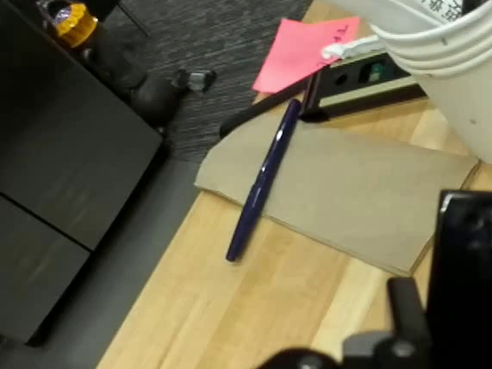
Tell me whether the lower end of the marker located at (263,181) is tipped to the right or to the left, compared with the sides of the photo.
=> left
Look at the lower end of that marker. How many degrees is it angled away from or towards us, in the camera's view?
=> towards by 23 degrees
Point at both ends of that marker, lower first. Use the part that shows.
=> (230,261) and (297,100)
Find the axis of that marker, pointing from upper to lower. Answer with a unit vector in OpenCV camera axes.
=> [-0.37, 0.86, -0.36]
